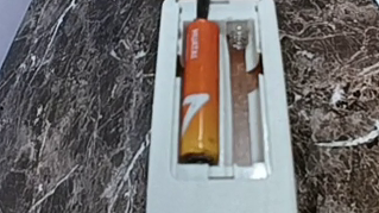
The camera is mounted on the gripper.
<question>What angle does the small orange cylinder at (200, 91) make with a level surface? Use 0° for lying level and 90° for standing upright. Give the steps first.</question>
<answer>Ends: upper (204, 19); lower (197, 163)
Axis, lower to upper (right, down, forward): (0.05, -0.87, 0.48)
Up: (-0.54, -0.42, -0.73)
Result: 1 degree</answer>
